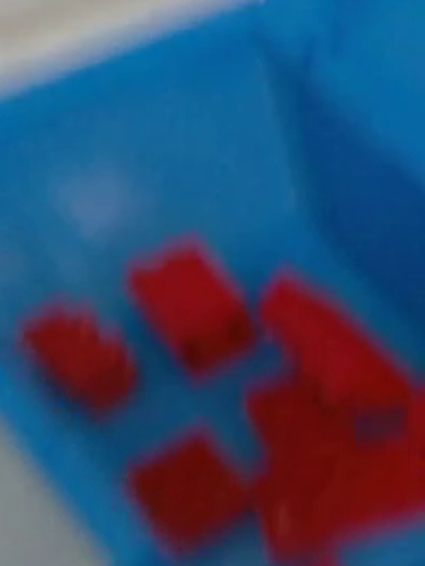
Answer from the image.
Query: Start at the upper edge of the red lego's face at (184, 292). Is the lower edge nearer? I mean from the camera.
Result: yes
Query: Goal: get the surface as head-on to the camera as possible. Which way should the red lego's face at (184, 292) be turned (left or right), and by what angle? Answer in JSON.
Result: {"turn": "right", "degrees": 15}
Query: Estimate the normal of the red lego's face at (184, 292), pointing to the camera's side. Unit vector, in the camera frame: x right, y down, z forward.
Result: [-0.20, -0.55, -0.81]
